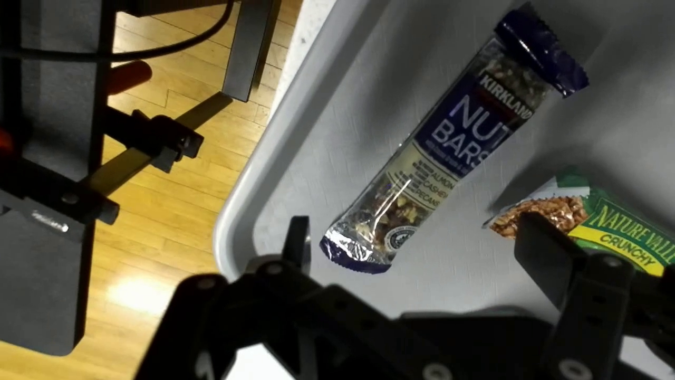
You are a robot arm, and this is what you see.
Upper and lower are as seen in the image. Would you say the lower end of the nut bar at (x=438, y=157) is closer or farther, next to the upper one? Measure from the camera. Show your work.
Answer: Ends: lower (x=340, y=268); upper (x=554, y=24)
Axis, upper to lower (right, down, forward): [-0.55, 0.71, 0.44]
Result: Farther
